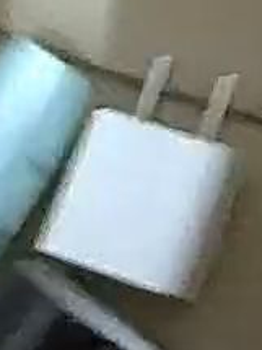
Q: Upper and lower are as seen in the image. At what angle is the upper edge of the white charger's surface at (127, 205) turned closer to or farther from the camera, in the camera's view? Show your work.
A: Normal (right, down, forward): [-0.19, -0.17, -0.97]
Result: Farther from the camera by 8°.
